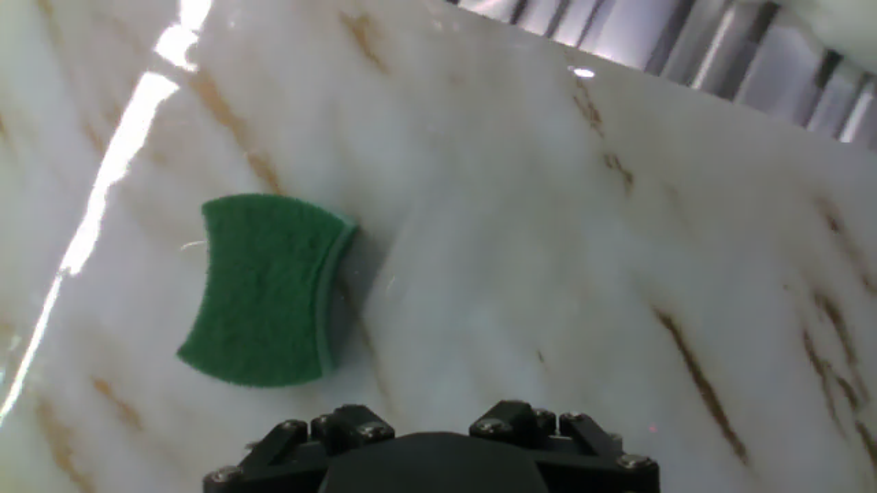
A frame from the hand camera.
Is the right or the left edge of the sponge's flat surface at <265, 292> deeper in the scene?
Left
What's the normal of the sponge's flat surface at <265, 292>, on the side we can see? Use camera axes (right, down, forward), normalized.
(-0.13, -0.05, -0.99)
